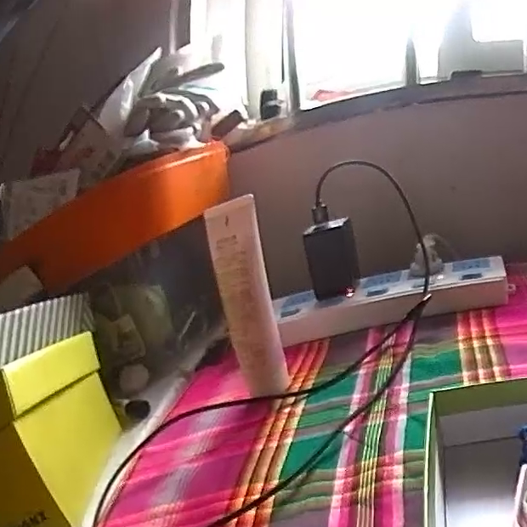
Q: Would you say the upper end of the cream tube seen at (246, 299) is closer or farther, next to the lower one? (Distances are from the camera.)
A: closer
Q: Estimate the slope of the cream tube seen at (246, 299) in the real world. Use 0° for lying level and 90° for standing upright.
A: 84°
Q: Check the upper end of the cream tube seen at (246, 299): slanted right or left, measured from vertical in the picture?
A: left
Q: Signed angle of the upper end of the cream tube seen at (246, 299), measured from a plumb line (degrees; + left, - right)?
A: -1
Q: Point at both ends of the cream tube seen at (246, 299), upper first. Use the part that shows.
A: (226, 201) and (274, 395)
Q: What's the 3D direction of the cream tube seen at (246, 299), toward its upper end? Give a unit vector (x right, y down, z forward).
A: (-0.28, -0.96, -0.08)
